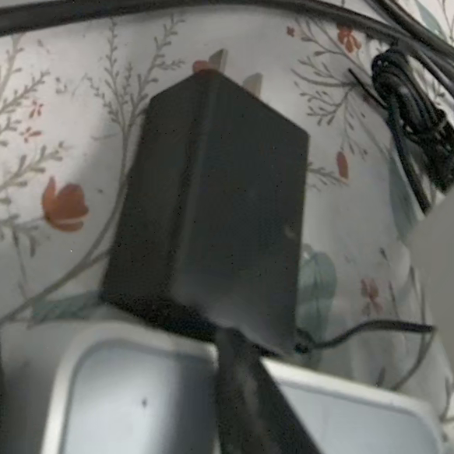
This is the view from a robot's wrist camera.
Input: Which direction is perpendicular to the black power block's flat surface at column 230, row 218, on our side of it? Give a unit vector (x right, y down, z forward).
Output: x=0.66, y=-0.13, z=-0.74
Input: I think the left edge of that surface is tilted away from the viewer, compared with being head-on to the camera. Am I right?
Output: nope
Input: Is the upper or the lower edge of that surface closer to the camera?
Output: the lower edge
